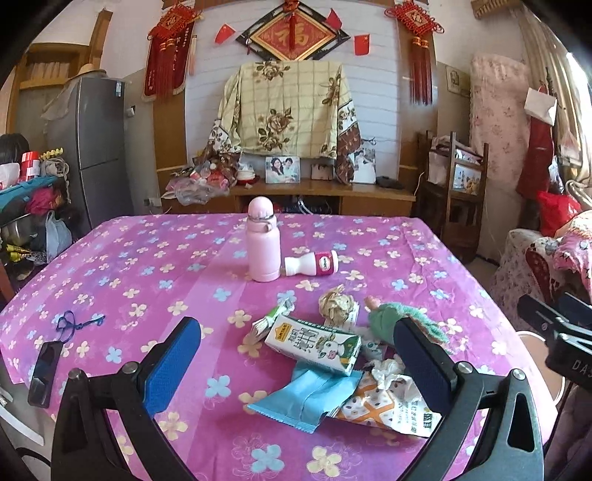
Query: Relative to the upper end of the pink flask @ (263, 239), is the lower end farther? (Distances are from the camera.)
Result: Yes.
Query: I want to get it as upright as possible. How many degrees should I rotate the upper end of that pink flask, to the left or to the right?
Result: Turn it to the left by 3°.
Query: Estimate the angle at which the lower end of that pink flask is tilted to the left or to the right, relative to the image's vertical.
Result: To the right by 1°.
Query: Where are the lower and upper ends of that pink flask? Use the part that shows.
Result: (264, 282) and (262, 196)
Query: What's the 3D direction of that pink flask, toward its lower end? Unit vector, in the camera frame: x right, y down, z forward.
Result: (-0.03, 0.94, 0.33)
